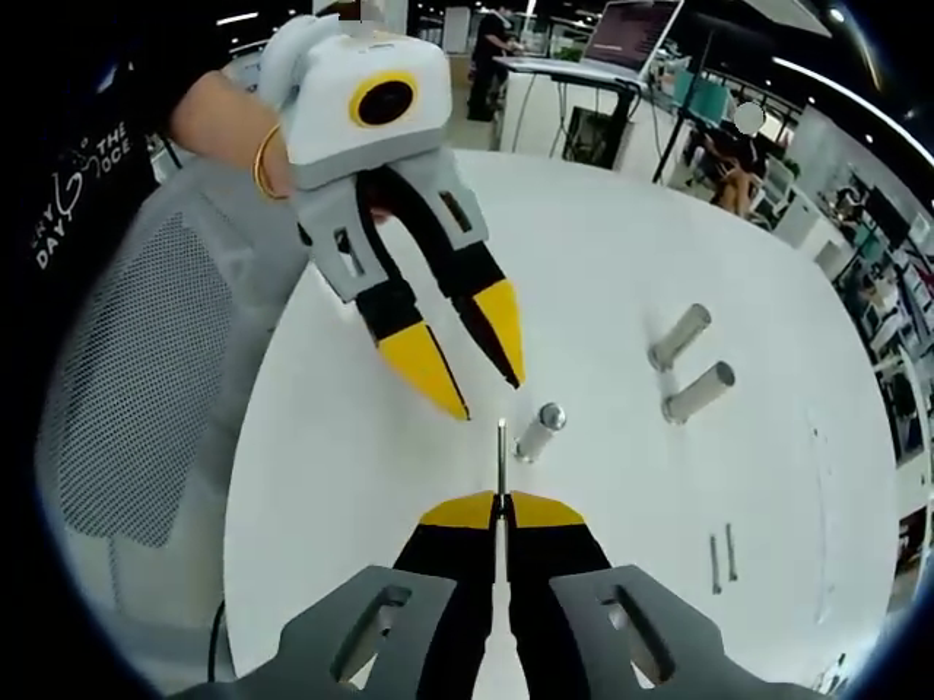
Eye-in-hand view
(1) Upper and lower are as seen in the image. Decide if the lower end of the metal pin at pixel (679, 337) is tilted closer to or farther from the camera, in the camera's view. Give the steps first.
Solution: Ends: lower (652, 365); upper (705, 308)
Axis, upper to lower (right, down, forward): [-0.06, 0.54, 0.84]
Result: Farther from the camera
